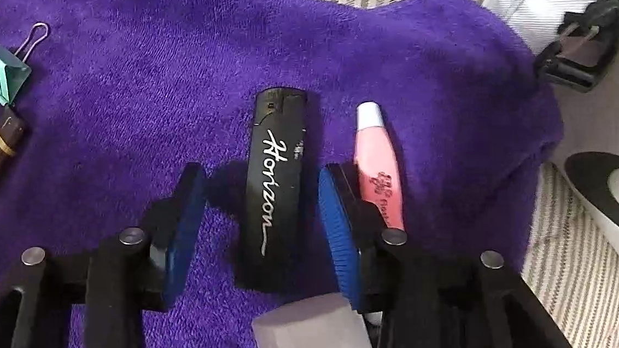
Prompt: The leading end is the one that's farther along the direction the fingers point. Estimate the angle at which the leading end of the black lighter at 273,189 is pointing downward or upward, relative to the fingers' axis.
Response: 51 degrees up.

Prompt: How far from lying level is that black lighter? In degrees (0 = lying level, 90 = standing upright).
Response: 1 degree.

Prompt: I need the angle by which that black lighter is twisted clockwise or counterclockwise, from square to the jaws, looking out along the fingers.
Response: 7 degrees CW.

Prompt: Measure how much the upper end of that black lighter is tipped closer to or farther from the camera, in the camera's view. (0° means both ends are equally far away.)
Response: 8 degrees farther.

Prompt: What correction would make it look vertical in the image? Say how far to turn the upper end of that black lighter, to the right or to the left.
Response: Turn it 6 degrees left.

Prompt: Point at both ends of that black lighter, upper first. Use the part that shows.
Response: 282,87 and 262,291

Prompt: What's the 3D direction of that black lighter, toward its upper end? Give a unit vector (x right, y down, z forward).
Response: x=0.06, y=-0.98, z=0.18

